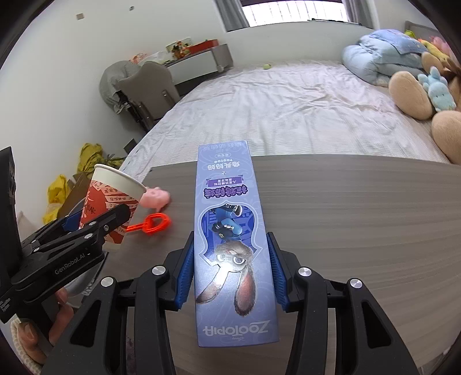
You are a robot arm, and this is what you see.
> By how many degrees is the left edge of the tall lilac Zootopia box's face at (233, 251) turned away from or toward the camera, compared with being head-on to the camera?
4 deg away
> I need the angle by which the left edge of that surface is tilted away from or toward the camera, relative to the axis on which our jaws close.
5 deg away
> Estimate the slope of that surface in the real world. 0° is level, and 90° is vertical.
13 deg
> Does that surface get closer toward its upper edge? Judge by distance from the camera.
No
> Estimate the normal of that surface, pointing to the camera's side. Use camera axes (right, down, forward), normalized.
x=-0.09, y=-0.60, z=-0.80
